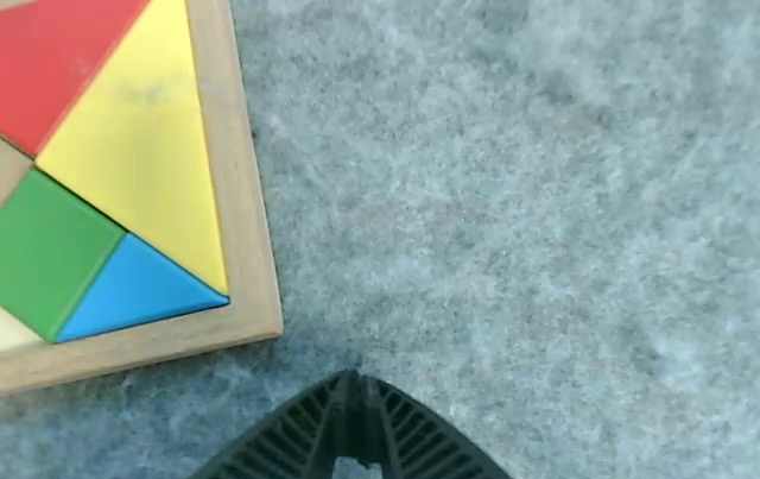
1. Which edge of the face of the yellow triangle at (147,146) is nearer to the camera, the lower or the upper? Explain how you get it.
Normal (right, down, forward): [-0.14, -0.23, -0.96]
Result: Lower
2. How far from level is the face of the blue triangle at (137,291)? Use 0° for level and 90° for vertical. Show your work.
Normal (right, down, forward): [-0.15, -0.19, -0.97]
Up: [-0.16, -0.22, -0.96]
Result: 2°
